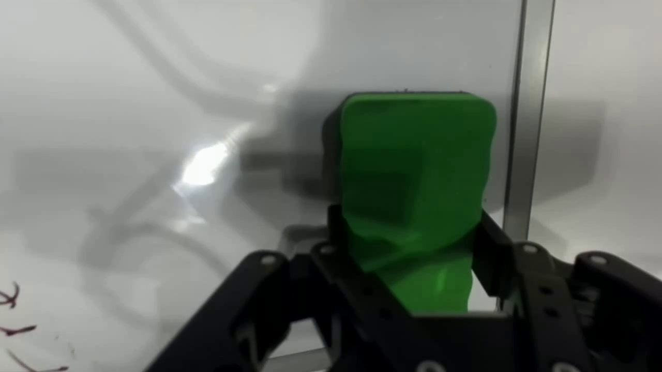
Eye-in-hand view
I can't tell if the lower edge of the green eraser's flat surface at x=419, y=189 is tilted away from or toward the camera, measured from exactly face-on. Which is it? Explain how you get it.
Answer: Normal (right, down, forward): [0.01, 0.34, -0.94]
Result: away from the camera
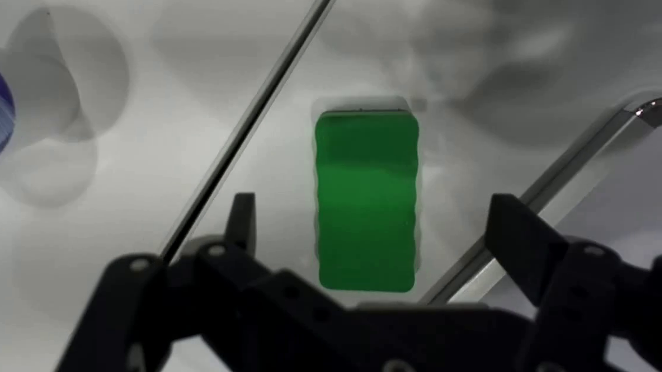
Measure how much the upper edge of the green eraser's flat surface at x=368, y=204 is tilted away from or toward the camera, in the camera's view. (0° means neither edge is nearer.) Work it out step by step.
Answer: Normal (right, down, forward): [-0.06, 0.30, -0.95]
Result: 20° toward the camera
